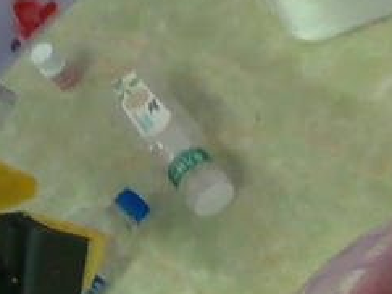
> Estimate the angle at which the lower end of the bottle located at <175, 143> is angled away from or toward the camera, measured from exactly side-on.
toward by 30°
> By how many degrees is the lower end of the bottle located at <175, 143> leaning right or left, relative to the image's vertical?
right by 34°
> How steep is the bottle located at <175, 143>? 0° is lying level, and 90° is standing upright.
10°
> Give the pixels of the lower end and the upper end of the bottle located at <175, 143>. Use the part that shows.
<221, 210> and <128, 73>
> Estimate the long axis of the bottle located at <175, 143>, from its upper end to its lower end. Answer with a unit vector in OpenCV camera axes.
x=0.50, y=0.72, z=-0.47
